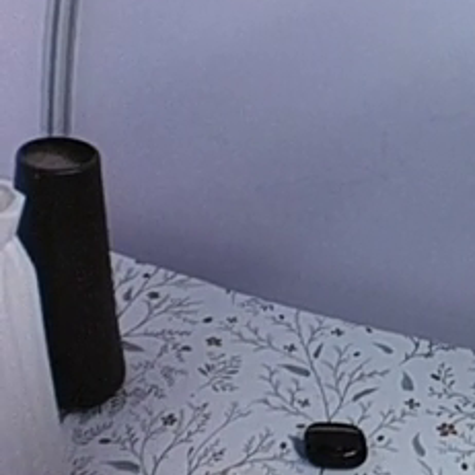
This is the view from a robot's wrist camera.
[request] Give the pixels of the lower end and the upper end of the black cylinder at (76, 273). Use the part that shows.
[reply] (102, 407) and (64, 138)
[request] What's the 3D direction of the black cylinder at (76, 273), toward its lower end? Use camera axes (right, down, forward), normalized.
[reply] [0.01, 0.90, 0.44]
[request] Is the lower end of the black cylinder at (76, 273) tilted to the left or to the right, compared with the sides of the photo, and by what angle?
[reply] to the right by 8°
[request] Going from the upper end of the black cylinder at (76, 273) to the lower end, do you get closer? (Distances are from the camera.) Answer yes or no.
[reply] no
